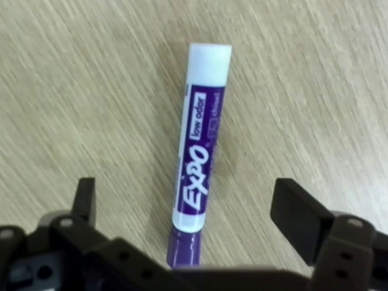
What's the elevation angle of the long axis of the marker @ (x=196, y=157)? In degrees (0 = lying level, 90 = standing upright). 2°
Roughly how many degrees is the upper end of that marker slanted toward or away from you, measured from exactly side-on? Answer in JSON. {"direction": "toward", "degrees": 19}
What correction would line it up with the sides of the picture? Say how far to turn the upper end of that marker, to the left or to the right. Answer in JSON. {"turn": "left", "degrees": 9}
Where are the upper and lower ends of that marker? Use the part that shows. (x=214, y=44) and (x=179, y=268)
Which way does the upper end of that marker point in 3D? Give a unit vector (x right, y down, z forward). (0.14, -0.95, -0.27)
